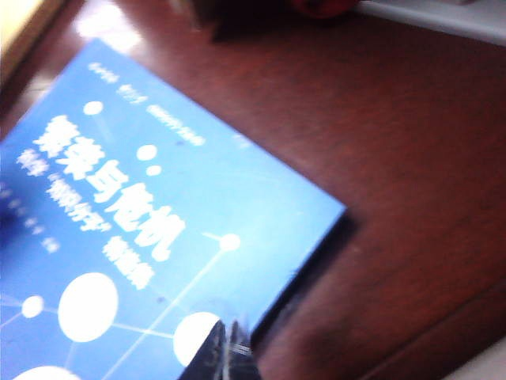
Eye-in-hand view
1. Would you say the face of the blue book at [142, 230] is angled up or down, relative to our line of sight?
up
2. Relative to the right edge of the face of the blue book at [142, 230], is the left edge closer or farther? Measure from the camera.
farther
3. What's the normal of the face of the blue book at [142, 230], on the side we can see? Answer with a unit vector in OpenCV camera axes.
[-0.23, -0.28, -0.93]
